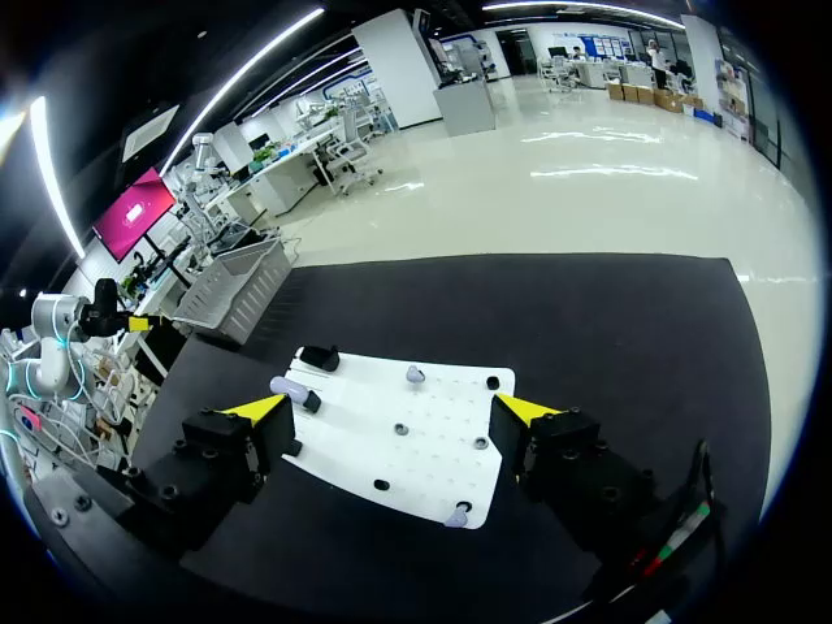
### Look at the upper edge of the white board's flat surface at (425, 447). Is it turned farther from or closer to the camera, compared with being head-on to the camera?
Farther from the camera.

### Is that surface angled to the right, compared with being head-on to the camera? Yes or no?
No.

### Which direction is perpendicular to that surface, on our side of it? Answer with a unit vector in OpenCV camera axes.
[-0.32, -0.61, -0.72]

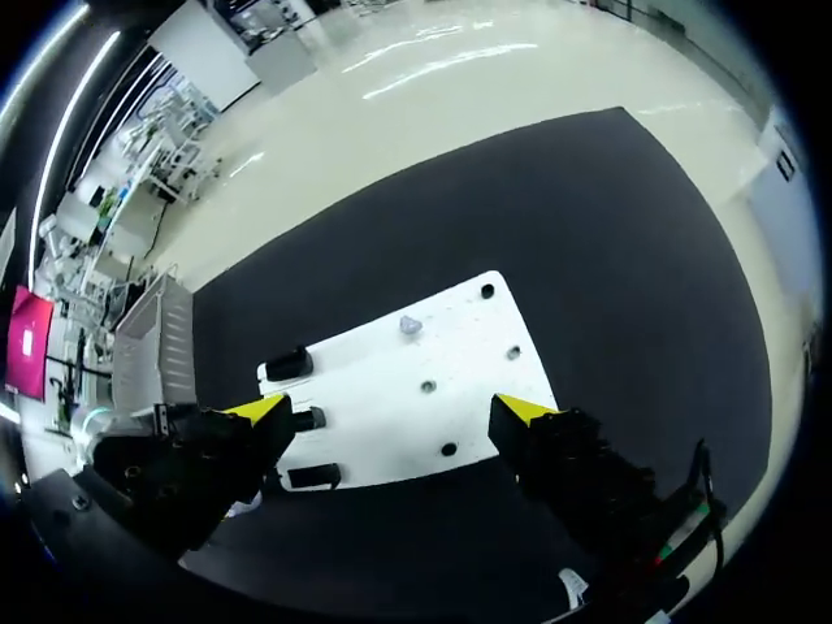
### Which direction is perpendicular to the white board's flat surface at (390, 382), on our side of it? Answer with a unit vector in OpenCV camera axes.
[-0.25, -0.27, -0.93]

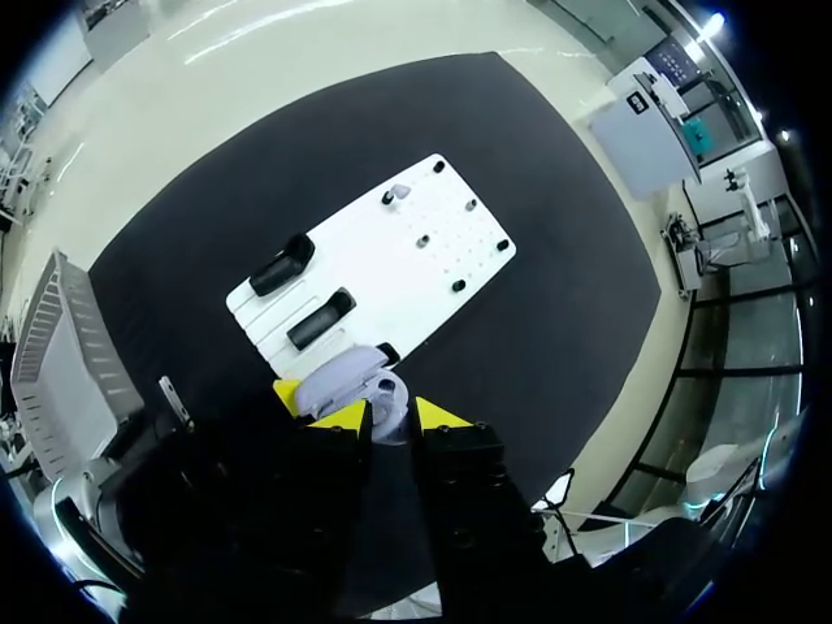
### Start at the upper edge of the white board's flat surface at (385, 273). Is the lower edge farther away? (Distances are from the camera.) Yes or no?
No.

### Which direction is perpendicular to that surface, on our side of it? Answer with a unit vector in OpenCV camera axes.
[0.29, -0.07, -0.95]

